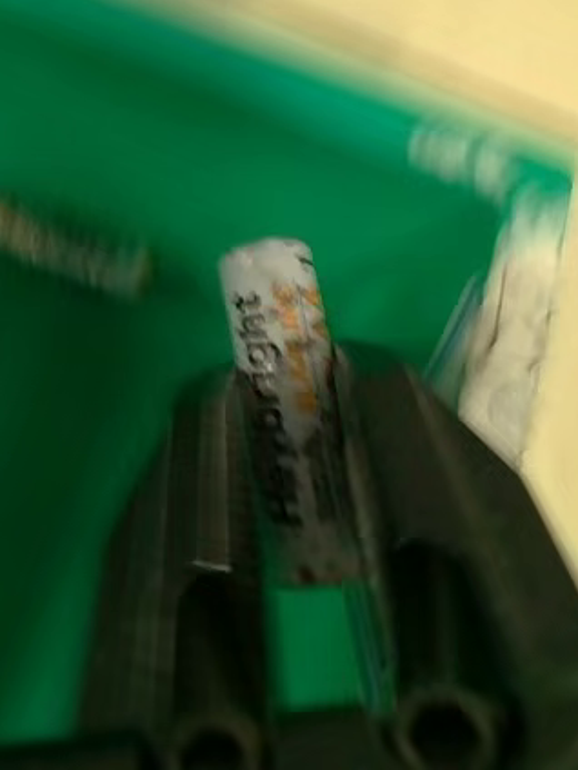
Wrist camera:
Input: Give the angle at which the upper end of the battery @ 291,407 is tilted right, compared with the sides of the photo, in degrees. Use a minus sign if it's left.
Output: -8
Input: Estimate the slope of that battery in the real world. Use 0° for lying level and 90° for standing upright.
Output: 3 deg
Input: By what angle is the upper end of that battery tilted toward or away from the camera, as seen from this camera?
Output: 0 deg
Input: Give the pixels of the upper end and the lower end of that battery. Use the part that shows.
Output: 267,239 and 317,584
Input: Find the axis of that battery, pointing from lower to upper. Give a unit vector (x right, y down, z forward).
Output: x=-0.14, y=-0.99, z=0.03
